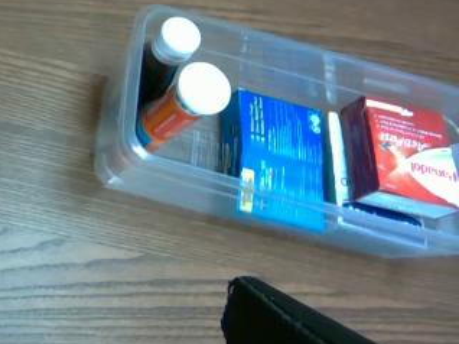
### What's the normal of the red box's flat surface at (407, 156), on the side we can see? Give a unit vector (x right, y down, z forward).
(0.54, -0.30, -0.79)

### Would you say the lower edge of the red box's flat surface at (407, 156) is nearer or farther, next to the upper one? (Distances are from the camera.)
Nearer

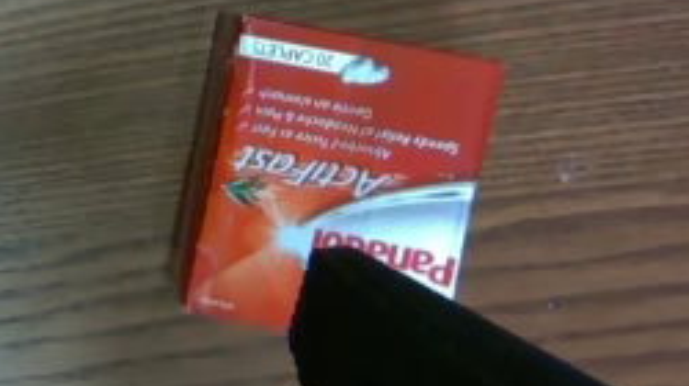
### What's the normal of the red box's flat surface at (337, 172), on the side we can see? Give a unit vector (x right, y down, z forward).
(0.31, 0.27, -0.91)

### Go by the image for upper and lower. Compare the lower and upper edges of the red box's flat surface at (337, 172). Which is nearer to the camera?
Upper

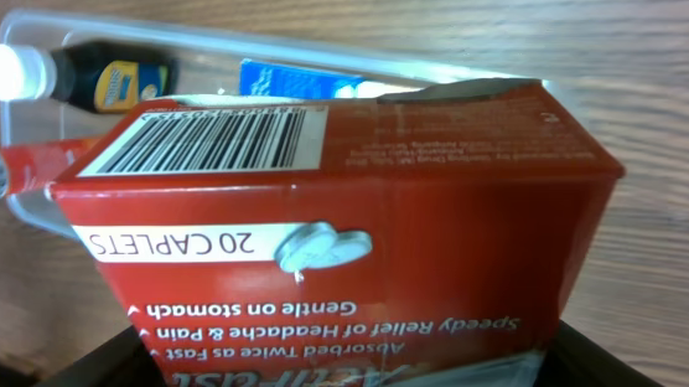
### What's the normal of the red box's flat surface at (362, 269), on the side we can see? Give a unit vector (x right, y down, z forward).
(-0.01, 0.56, -0.83)

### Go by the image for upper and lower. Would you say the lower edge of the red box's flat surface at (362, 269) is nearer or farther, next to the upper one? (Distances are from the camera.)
Farther

